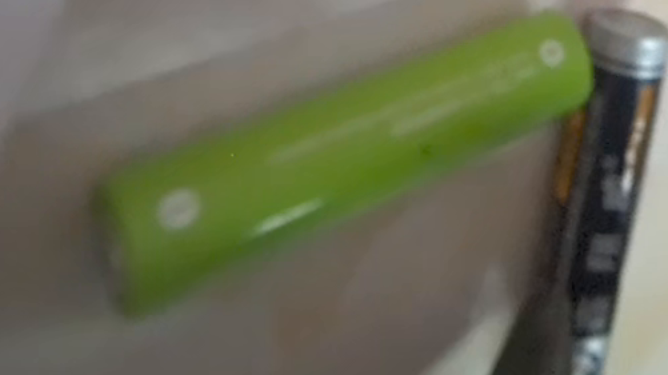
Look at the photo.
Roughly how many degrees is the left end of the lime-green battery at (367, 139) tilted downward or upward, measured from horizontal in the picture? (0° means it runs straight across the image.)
24° down.
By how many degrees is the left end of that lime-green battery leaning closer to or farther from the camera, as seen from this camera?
22° closer.
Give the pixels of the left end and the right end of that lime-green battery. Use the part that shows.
(106, 254) and (583, 44)
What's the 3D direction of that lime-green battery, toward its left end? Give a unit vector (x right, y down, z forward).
(-0.89, 0.34, -0.31)
